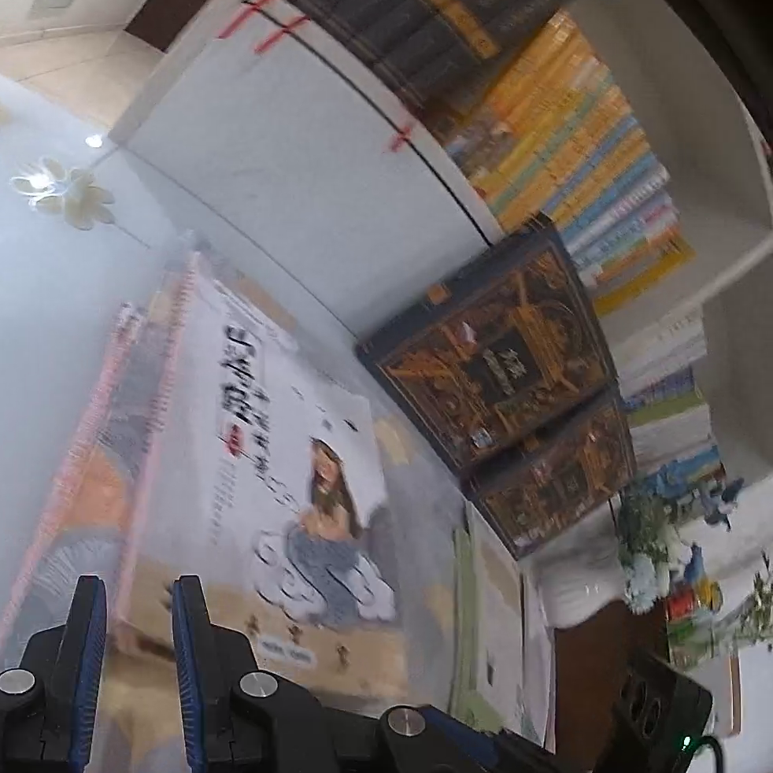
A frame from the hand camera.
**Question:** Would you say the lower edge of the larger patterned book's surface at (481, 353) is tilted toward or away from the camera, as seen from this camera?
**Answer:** away from the camera

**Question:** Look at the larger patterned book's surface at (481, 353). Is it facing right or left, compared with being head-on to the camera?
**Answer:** right

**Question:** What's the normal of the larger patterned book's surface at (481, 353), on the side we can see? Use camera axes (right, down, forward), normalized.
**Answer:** (0.12, 0.58, -0.80)

